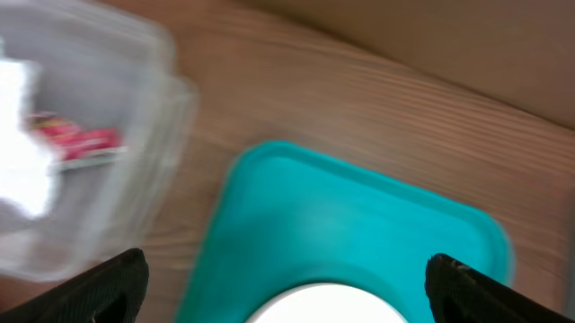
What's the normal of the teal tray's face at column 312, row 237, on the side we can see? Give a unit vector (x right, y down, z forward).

x=0.11, y=-0.15, z=-0.98

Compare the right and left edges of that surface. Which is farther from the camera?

the right edge

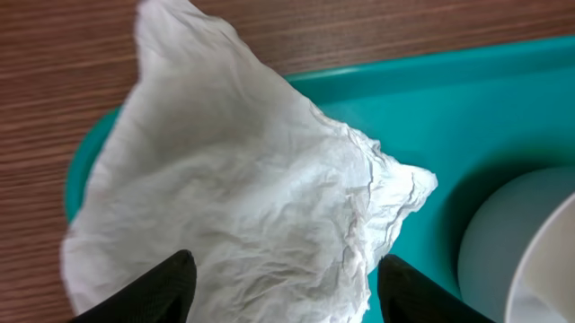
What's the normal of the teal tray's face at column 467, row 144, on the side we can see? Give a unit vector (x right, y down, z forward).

x=0.07, y=0.13, z=-0.99

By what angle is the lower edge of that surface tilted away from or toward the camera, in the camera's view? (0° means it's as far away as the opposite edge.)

away from the camera by 6 deg

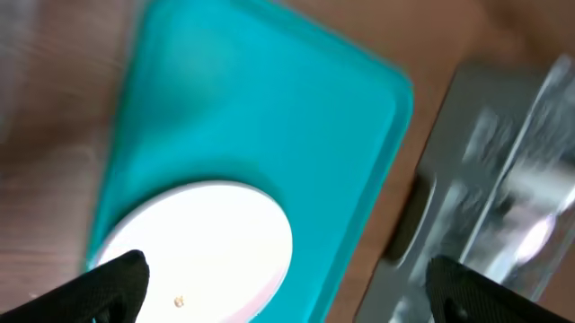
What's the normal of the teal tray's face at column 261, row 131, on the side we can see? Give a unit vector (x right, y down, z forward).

x=0.50, y=0.33, z=-0.80

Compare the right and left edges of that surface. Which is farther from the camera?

the right edge

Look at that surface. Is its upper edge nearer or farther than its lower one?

nearer

